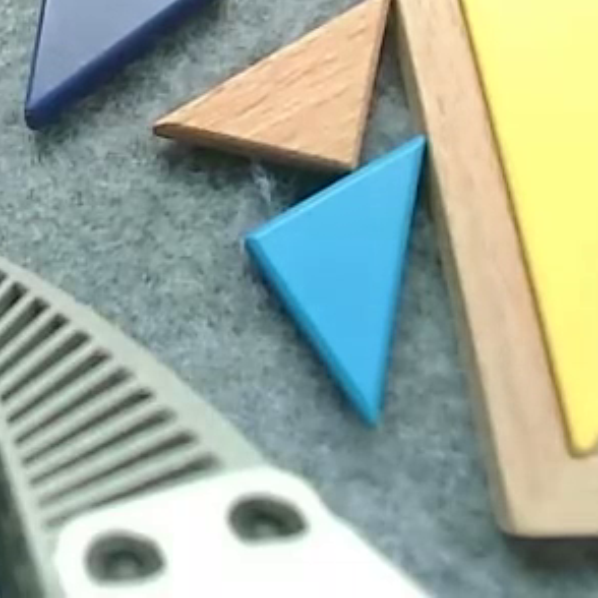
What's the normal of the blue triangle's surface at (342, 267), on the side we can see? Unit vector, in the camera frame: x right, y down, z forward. (0.03, -0.14, -0.99)
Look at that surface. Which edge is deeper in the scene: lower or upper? Upper.
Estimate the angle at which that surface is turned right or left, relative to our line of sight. Right by 4°.
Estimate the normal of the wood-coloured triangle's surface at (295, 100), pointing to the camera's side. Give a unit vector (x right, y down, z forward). (0.07, -0.14, -0.99)
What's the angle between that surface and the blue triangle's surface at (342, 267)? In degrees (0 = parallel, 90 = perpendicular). 2°.
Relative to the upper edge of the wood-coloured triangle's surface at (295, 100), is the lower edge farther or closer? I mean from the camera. Closer.
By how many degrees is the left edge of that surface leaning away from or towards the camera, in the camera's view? Towards by 4°.
